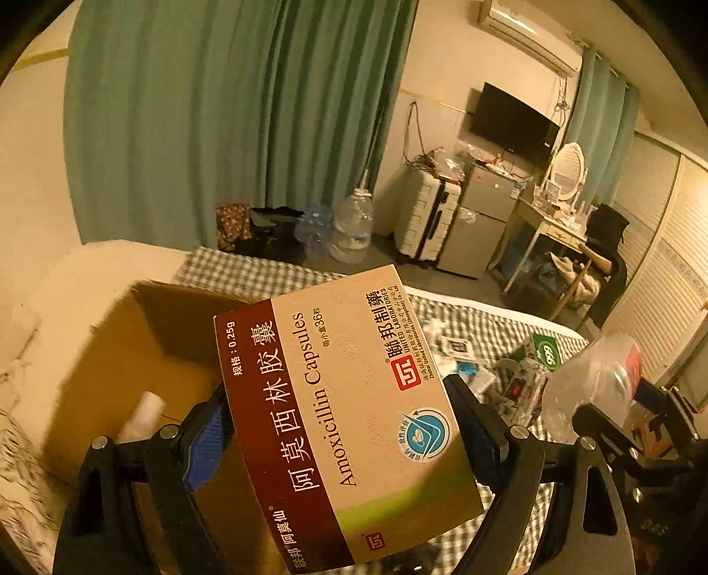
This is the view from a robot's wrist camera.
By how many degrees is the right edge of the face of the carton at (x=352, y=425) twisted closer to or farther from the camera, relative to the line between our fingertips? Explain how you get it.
Normal (right, down, forward): [0.01, -0.47, -0.88]
Line between the fingertips: [1.00, 0.01, 0.05]
Result: 2 deg closer to the camera
